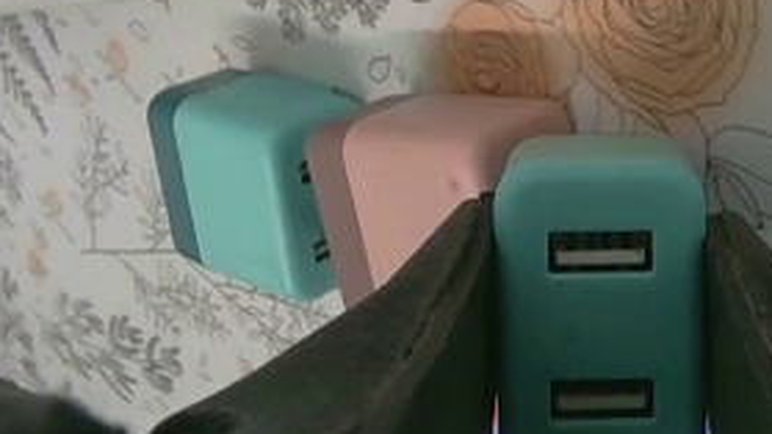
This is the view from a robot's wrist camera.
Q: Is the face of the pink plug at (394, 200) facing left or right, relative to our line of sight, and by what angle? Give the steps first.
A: Normal (right, down, forward): (-0.78, 0.32, -0.53)
Result: Left by 55 deg
